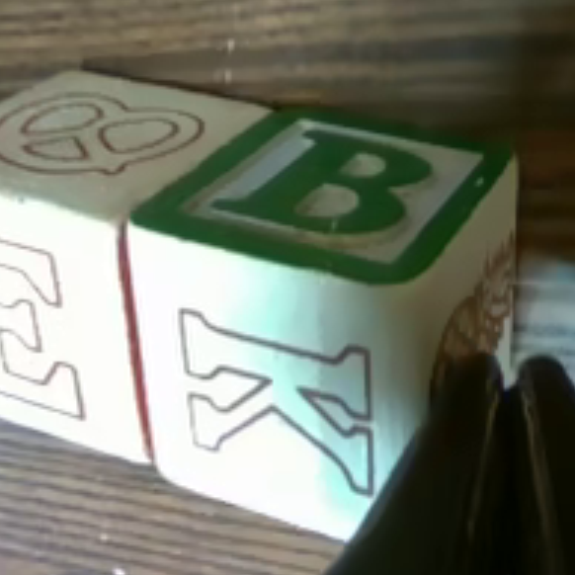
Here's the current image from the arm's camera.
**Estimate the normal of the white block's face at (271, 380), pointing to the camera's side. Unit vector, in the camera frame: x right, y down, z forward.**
x=-0.49, y=0.49, z=-0.73

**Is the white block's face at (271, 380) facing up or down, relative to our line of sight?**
Down

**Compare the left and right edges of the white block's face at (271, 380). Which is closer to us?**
The right edge

